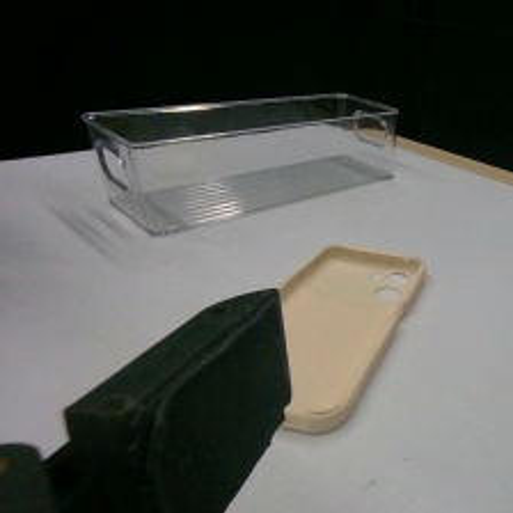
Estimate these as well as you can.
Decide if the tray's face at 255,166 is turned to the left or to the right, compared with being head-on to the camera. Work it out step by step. Normal (right, down, forward): (0.51, 0.35, -0.78)
Result: Right
